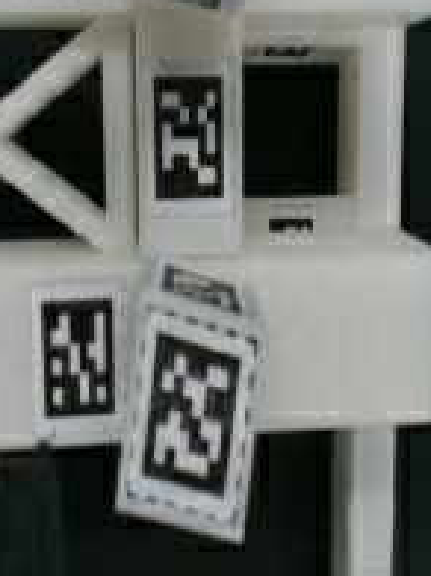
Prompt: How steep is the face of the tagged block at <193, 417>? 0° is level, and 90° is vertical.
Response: 3 deg.

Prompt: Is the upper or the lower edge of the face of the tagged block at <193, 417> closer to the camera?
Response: The upper edge.

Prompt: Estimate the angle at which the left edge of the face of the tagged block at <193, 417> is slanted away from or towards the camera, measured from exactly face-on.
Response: 0 deg.

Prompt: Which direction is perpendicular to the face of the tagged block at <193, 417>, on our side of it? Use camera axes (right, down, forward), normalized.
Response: x=0.05, y=0.14, z=-0.99

